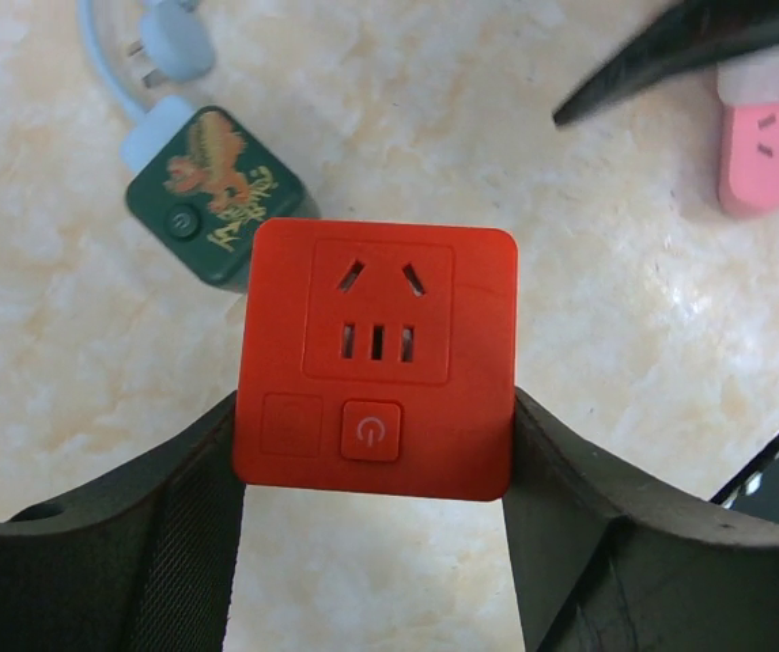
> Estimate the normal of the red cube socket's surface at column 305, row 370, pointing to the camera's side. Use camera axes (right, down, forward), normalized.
x=0.00, y=-0.18, z=-0.98
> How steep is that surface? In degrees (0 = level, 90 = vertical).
10°
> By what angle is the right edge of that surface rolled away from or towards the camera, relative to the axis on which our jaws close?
1° towards
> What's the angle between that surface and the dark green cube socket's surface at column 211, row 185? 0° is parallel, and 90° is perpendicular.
10°
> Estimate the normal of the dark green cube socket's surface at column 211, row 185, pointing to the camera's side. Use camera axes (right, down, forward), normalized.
x=-0.02, y=-0.01, z=-1.00
